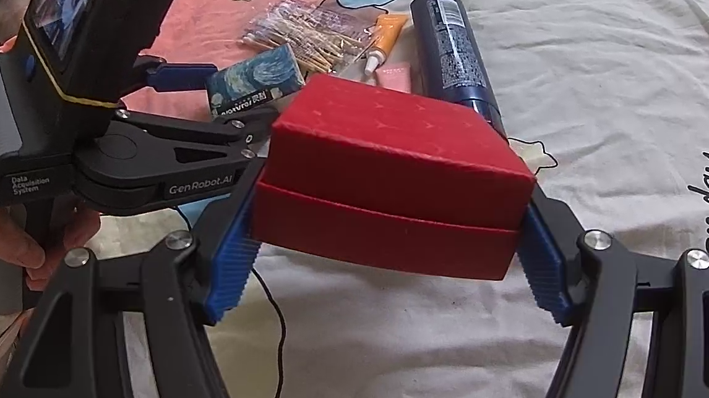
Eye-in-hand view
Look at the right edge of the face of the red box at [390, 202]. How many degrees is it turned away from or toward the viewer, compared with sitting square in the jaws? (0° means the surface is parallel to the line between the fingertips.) 1 deg away from the viewer
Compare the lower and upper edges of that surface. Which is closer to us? the upper edge
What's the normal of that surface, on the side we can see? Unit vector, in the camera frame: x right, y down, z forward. (-0.05, 0.45, -0.89)
